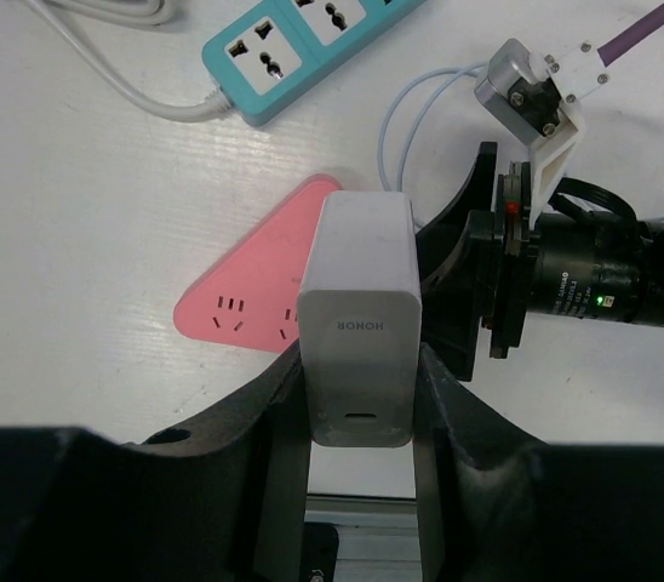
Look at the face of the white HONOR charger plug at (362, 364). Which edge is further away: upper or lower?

Lower

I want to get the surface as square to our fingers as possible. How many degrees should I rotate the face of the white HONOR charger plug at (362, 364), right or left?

Turn it 3° left

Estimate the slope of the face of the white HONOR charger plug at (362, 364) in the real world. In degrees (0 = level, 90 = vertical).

26°

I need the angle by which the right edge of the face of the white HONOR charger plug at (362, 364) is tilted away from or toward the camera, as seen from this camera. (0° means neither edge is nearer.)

0°

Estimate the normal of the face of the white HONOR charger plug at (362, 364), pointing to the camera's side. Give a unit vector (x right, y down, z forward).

(-0.06, 0.56, -0.83)

